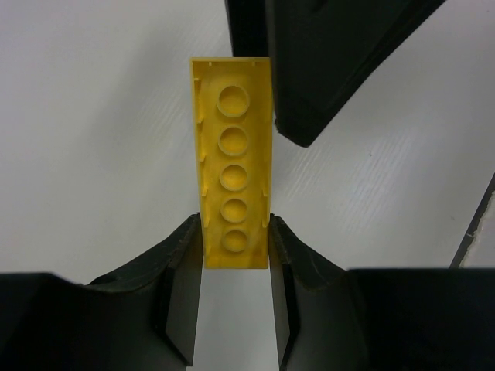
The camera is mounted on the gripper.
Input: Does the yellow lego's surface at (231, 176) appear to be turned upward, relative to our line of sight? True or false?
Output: False.
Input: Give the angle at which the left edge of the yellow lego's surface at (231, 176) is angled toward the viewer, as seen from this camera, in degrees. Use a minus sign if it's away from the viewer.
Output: 0
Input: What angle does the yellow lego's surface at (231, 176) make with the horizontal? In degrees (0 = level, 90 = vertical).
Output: 23 degrees.
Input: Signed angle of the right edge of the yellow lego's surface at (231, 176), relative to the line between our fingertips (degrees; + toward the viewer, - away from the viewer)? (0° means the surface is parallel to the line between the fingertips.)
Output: -3
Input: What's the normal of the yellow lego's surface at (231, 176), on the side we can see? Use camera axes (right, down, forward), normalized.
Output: x=0.04, y=0.34, z=-0.94
